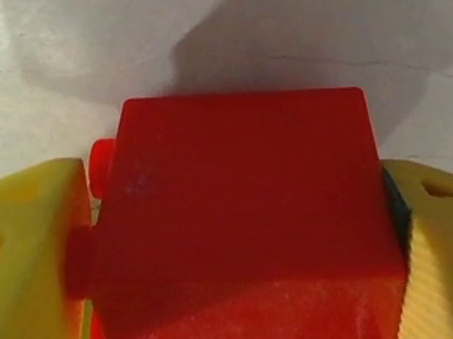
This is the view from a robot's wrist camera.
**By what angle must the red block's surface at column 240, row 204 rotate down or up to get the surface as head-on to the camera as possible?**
Turn it 38° down

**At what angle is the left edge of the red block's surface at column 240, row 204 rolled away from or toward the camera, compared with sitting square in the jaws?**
0°

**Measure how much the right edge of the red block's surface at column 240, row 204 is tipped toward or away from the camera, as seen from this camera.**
1° away from the camera

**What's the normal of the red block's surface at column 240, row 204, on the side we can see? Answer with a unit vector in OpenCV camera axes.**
x=-0.01, y=-0.66, z=-0.75

